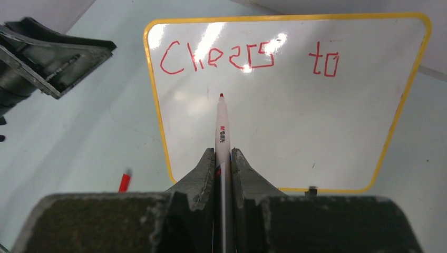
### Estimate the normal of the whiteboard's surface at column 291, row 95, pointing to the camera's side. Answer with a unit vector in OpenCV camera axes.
(-0.10, 0.46, -0.88)

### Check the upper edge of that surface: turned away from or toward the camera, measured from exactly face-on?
Toward

